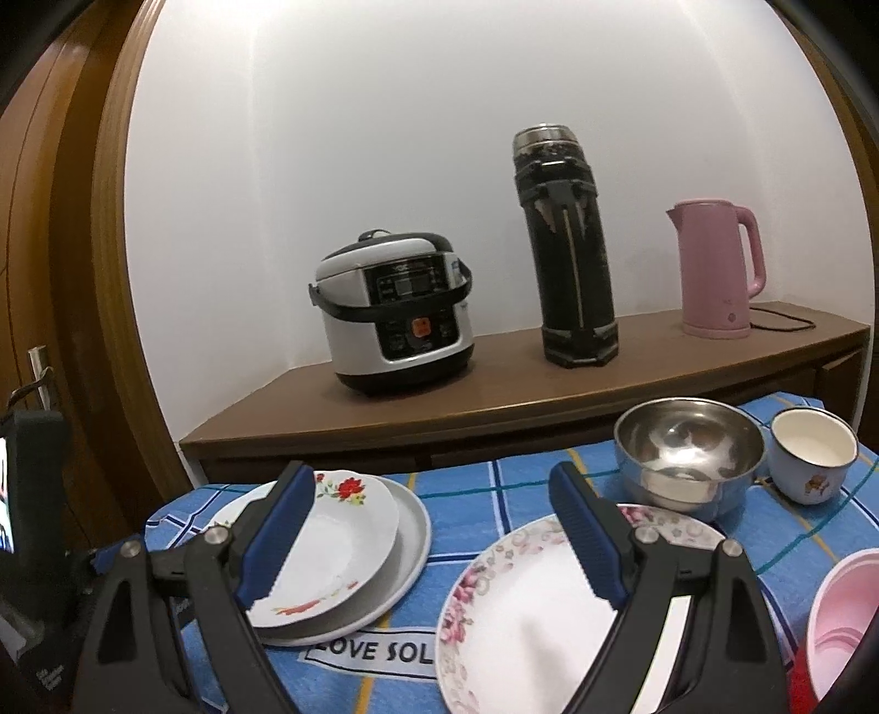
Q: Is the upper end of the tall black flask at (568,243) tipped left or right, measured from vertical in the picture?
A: Left
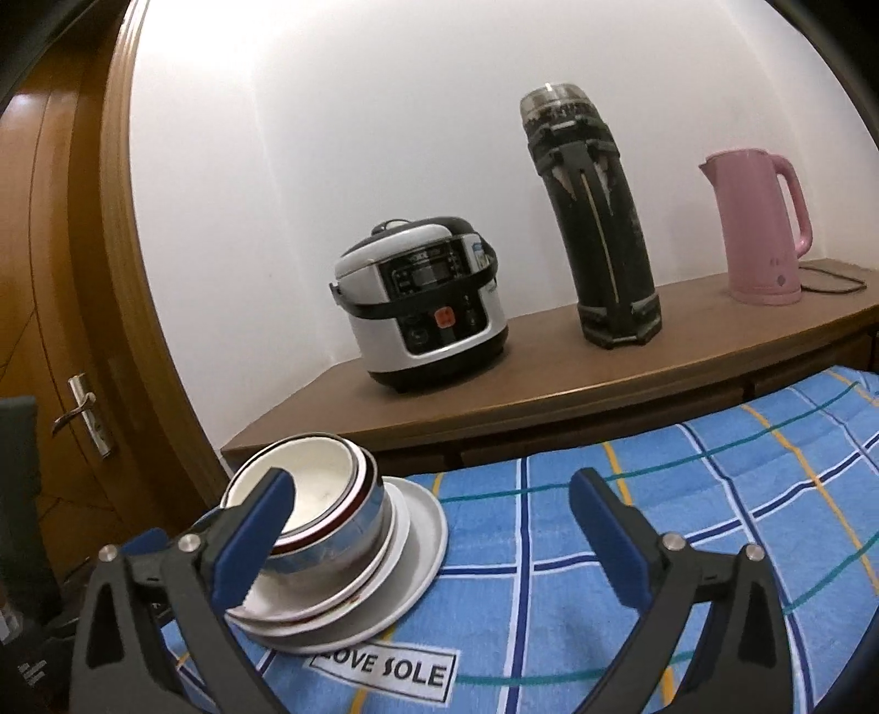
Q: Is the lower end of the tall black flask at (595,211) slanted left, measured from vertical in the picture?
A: No
